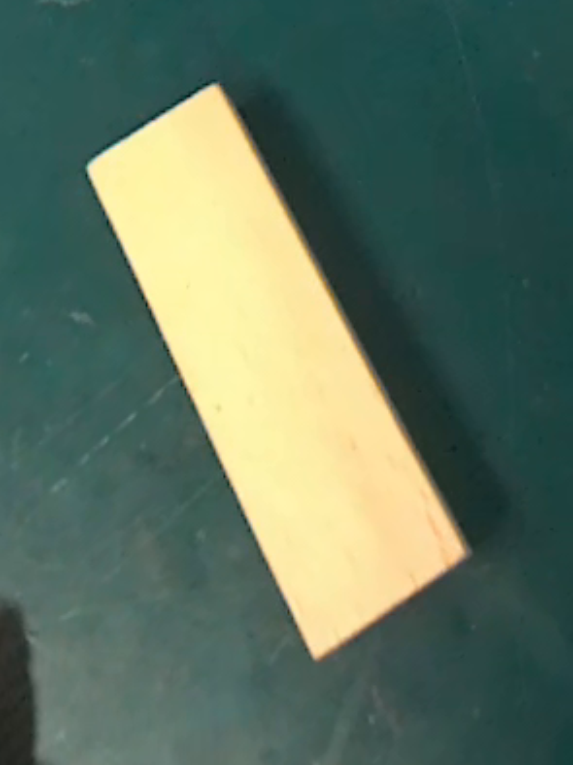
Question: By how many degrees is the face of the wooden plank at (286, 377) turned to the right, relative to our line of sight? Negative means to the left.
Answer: -10

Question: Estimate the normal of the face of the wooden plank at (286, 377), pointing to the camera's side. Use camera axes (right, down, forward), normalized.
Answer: [-0.16, -0.12, -0.98]

